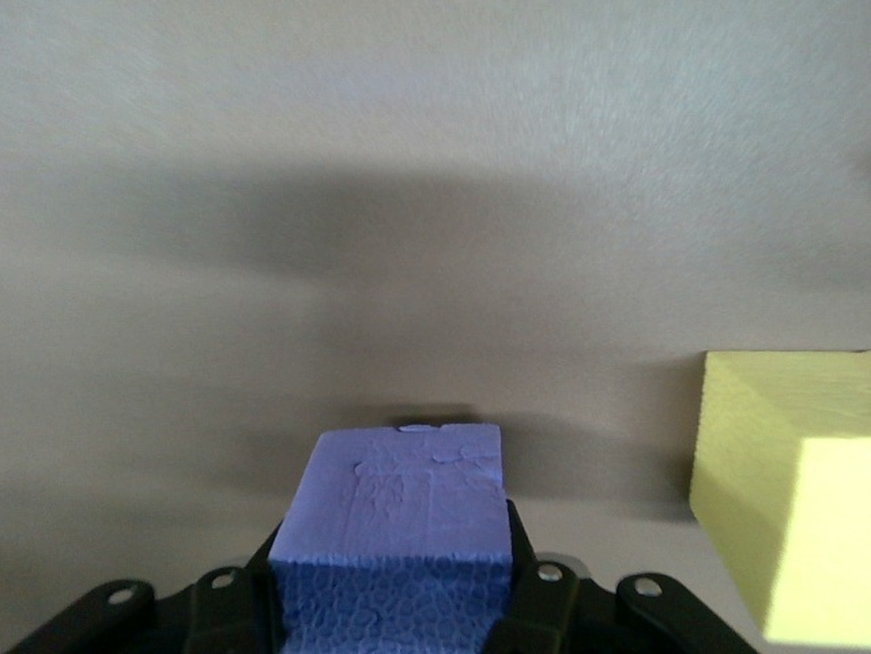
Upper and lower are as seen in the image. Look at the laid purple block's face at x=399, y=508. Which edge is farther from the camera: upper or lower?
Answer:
upper
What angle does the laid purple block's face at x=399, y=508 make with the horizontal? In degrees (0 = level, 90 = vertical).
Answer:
89°
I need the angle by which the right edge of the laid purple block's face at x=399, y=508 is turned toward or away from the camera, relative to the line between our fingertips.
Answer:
2° toward
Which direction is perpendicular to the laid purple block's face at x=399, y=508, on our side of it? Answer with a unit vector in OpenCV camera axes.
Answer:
(-0.04, -0.95, -0.31)
